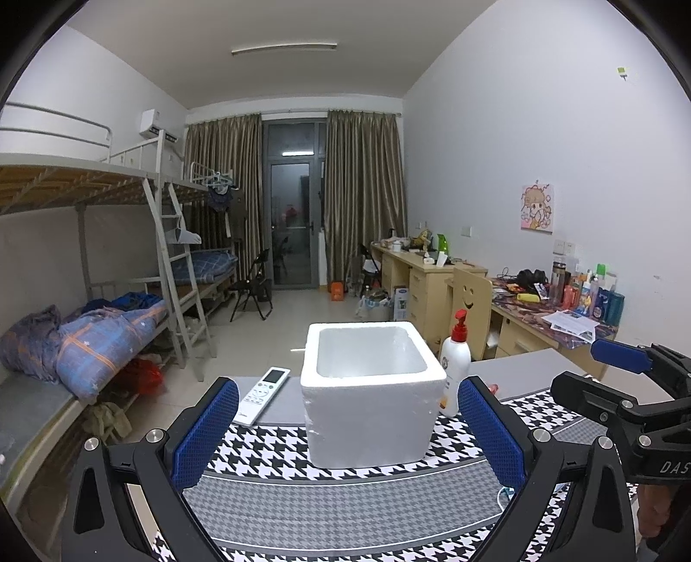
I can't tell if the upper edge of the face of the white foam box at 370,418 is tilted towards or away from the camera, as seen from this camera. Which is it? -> Towards
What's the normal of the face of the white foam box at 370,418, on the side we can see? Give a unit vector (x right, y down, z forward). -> [0.06, 0.24, -0.97]
